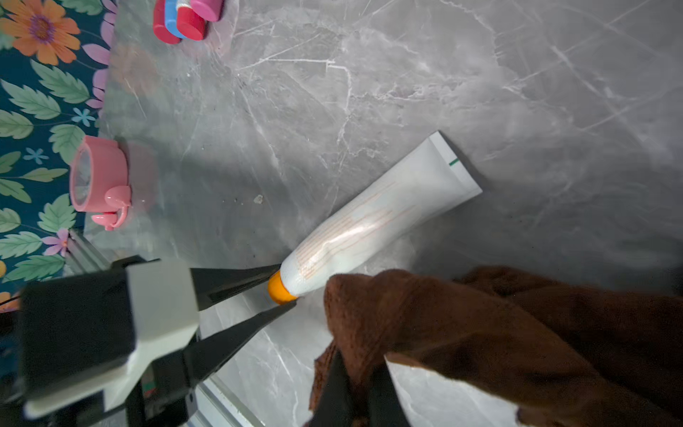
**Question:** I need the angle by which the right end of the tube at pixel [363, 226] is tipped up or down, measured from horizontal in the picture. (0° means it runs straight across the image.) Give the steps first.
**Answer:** Ends: right [458, 156]; left [270, 295]
Result: up by 36°

